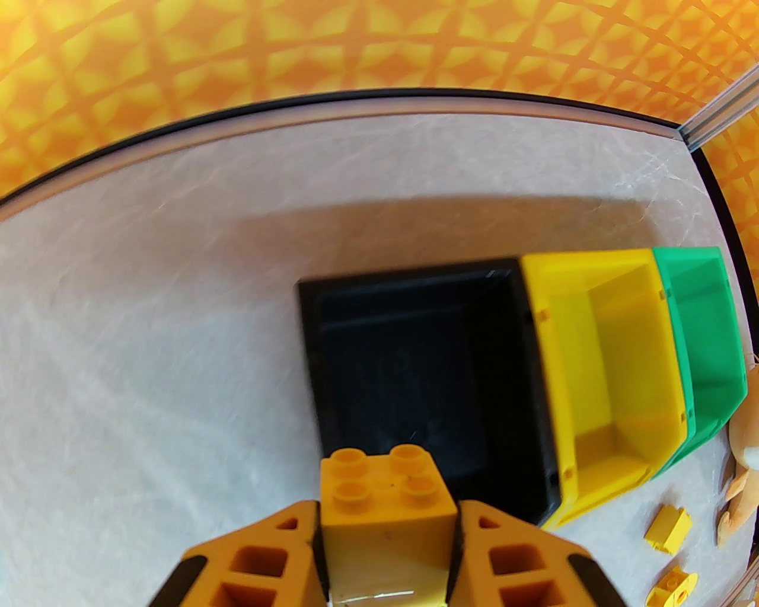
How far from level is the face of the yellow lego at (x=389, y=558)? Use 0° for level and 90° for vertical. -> 19 deg
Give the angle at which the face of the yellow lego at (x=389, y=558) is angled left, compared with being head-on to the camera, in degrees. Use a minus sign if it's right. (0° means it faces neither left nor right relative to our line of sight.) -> -9
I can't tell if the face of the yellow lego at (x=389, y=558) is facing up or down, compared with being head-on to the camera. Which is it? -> down
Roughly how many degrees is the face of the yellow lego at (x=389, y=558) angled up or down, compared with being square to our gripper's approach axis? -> 20 deg up
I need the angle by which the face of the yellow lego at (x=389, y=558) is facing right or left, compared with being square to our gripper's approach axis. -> 3 deg right
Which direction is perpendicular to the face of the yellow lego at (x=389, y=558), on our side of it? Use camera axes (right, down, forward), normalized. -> (0.09, 0.08, -0.99)
